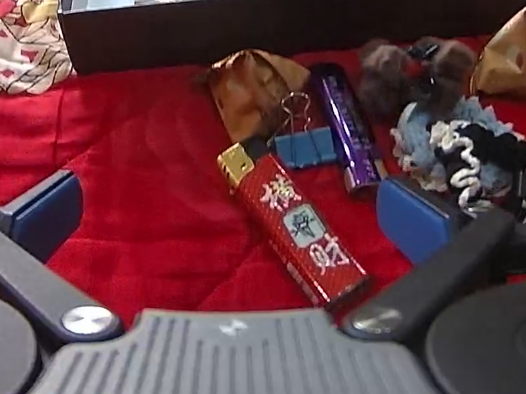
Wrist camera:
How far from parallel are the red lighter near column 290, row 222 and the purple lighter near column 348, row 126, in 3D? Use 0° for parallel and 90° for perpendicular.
21°
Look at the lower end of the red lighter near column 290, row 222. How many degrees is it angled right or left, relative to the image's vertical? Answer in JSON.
{"direction": "right", "degrees": 35}
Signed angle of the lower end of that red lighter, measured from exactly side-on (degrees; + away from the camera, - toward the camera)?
-25
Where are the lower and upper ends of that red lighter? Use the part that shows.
column 346, row 300 and column 235, row 143
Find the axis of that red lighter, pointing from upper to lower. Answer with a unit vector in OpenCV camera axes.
(0.49, 0.73, -0.47)
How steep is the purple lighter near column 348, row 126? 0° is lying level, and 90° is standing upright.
1°
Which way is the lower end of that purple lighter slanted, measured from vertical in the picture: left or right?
right
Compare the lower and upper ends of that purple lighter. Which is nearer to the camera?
lower
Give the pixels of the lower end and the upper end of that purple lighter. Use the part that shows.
column 371, row 190 and column 323, row 61
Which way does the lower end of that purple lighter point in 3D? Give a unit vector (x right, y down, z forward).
(0.15, 0.81, -0.57)
